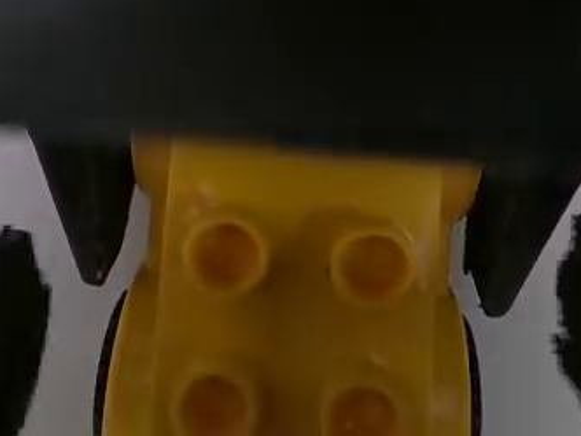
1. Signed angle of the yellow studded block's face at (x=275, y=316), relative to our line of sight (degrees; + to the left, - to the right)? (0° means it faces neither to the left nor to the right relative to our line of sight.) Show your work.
Normal (right, down, forward): [0.01, 0.16, -0.99]
Result: 1
